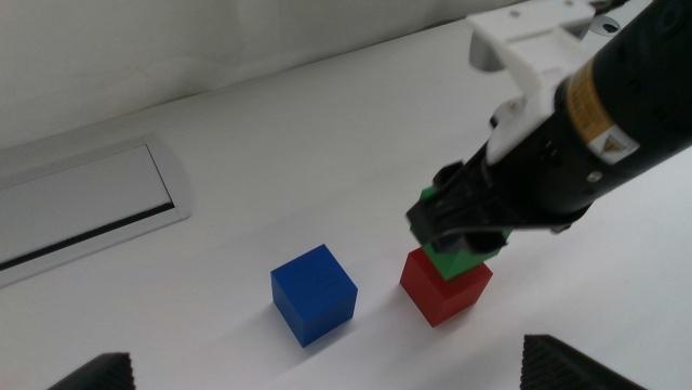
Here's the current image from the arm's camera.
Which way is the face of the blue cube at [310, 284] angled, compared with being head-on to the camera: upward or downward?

up

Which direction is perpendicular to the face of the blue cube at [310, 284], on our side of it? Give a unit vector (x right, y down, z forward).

x=0.10, y=-0.53, z=-0.84

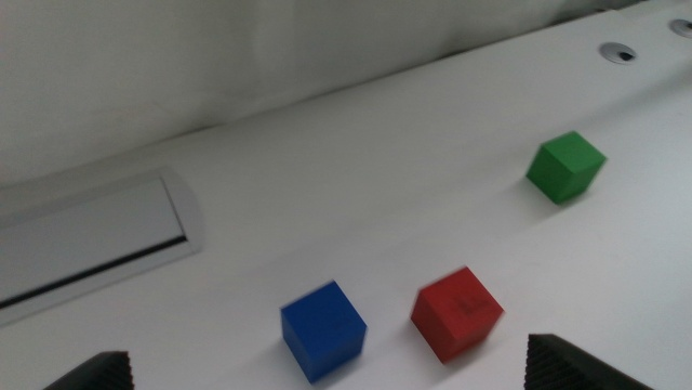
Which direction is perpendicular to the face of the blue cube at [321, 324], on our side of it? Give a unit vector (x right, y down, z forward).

x=0.02, y=-0.60, z=-0.80

